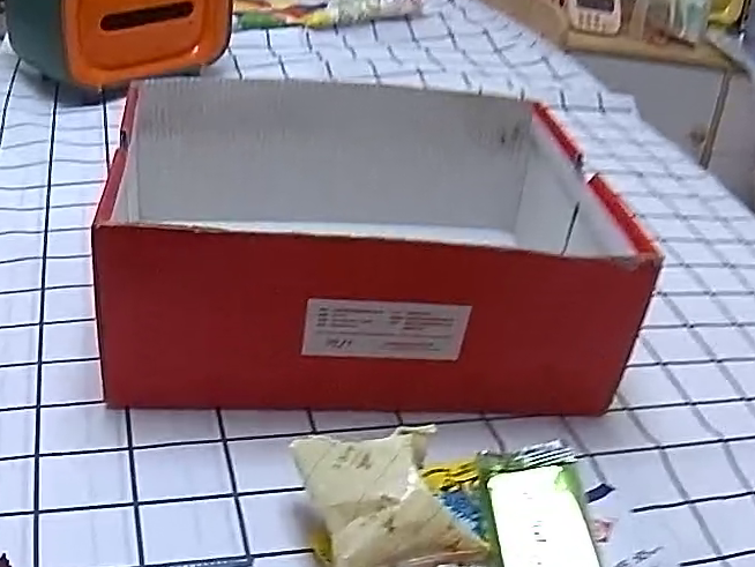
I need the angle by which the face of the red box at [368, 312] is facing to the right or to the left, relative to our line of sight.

To the right by 8 deg.

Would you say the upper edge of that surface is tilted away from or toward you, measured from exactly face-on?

Toward me.

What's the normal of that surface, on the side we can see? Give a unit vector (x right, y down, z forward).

(0.12, 0.59, -0.80)

